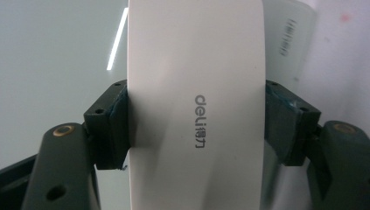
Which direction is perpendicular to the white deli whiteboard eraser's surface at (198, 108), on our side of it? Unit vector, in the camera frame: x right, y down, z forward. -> x=0.03, y=0.06, z=-1.00
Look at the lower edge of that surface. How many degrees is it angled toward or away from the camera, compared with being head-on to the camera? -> Away by 4 degrees.
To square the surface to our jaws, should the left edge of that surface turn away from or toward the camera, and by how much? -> Turn it away from the camera by 2 degrees.
